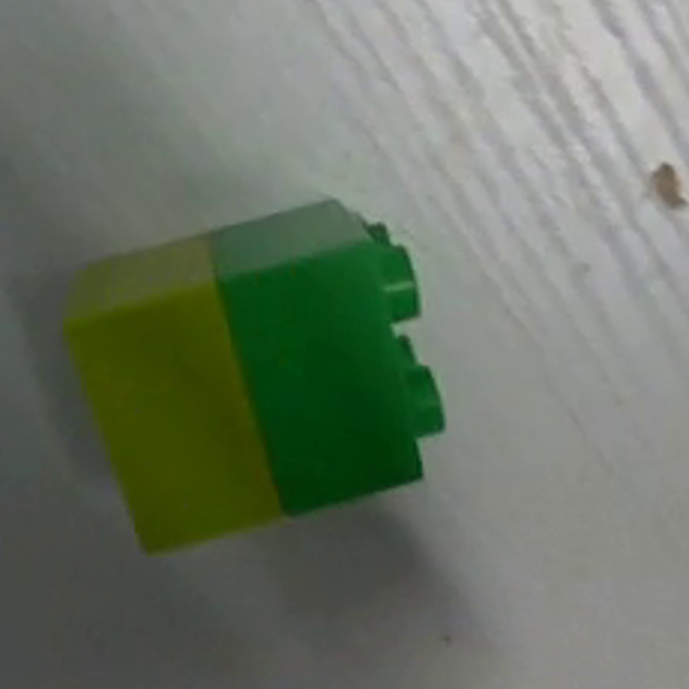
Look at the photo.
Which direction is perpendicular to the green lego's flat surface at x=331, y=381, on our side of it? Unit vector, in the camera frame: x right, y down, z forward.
x=0.11, y=0.25, z=-0.96
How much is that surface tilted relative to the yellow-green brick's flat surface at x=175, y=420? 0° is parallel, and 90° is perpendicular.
1 deg
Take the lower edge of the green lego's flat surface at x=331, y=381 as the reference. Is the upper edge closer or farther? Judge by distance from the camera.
Closer
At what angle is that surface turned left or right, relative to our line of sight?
6 deg right
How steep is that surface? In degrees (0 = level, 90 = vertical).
1 deg
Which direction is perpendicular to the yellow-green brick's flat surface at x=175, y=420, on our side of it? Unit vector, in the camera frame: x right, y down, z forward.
x=0.10, y=0.26, z=-0.96
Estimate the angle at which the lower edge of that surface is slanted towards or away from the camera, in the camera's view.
19 deg away
